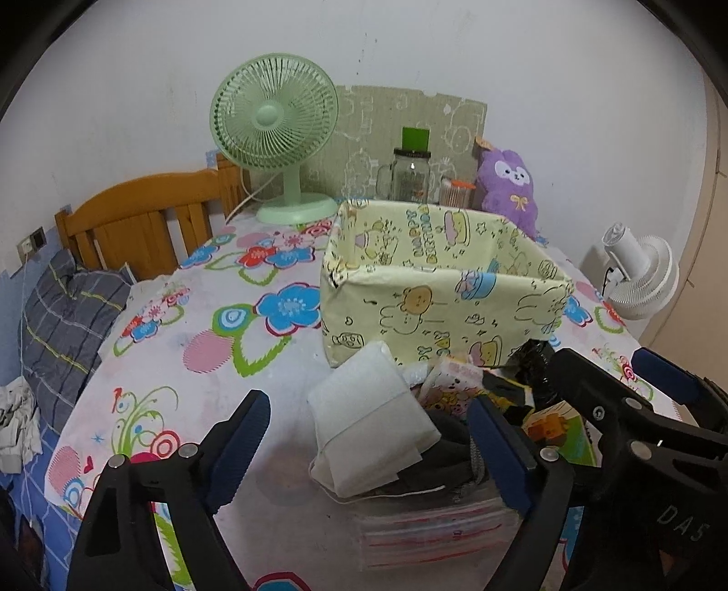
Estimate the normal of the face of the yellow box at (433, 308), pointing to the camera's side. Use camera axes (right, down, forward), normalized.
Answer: [0.02, 0.61, -0.80]
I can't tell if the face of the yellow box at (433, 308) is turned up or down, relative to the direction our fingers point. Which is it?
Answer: Down.
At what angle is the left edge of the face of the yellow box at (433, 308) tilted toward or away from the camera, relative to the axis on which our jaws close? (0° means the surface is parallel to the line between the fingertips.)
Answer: 2° toward.
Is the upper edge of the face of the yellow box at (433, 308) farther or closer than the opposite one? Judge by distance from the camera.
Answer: Closer.
